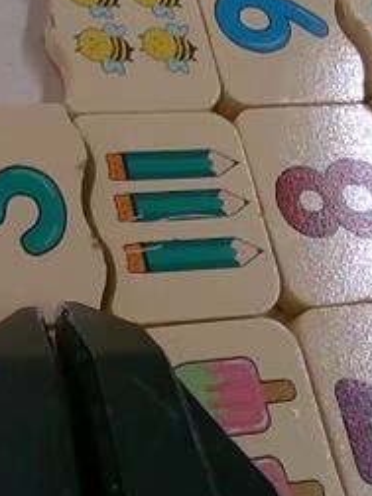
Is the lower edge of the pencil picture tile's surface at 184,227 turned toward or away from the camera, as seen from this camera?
Toward.

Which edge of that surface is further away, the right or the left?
The right edge.

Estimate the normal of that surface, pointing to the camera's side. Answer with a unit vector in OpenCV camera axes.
[0.36, -0.40, -0.85]

